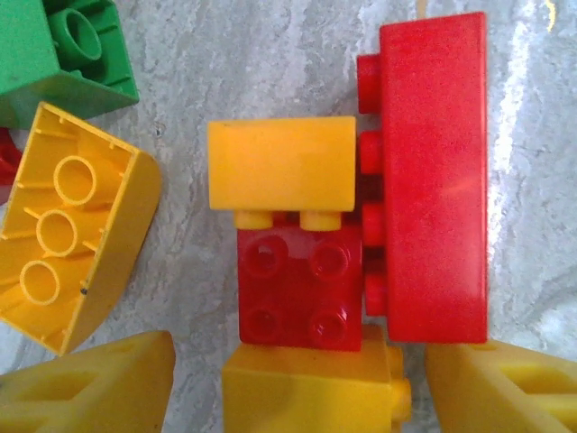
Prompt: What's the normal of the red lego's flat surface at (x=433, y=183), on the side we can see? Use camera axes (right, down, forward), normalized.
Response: x=-0.21, y=0.10, z=-0.97

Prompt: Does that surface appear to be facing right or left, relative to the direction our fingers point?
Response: left

